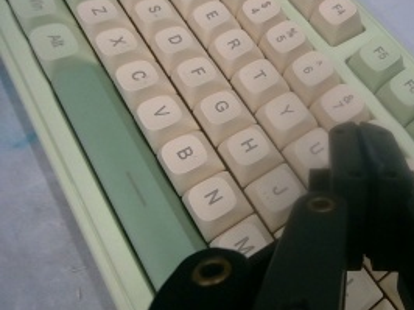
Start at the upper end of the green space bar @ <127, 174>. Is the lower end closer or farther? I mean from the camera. closer
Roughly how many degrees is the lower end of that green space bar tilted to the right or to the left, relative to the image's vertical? right by 29 deg
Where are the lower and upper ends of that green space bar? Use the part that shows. <182, 272> and <66, 64>
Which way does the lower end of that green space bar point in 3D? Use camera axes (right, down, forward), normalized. x=0.47, y=0.75, z=-0.46
